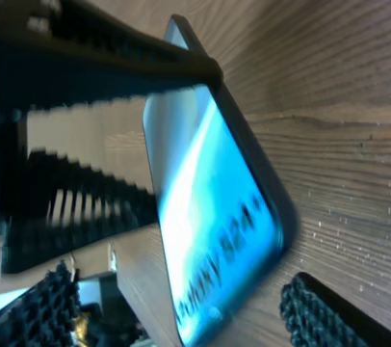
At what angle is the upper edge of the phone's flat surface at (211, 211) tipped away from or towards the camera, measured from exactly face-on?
away by 3°
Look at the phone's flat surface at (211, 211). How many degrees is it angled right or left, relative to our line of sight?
left by 62°
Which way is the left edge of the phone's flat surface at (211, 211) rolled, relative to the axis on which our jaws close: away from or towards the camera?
away
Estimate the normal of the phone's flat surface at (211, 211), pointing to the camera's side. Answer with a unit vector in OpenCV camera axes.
x=-0.90, y=-0.08, z=-0.42
